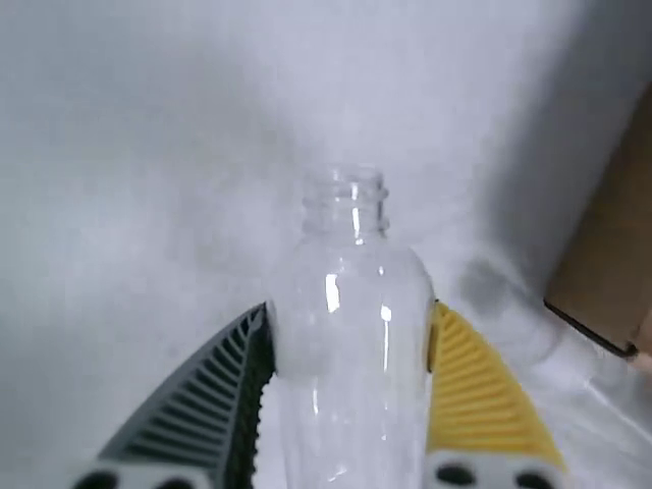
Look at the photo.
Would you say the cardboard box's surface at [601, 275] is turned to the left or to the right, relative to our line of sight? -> To the left.
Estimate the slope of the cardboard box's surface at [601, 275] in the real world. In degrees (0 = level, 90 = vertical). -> 83 deg.
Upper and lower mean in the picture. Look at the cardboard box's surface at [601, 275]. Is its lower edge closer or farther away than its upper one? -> Closer.
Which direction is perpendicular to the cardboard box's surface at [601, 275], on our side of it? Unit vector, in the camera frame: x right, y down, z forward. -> (-0.90, -0.39, -0.21)
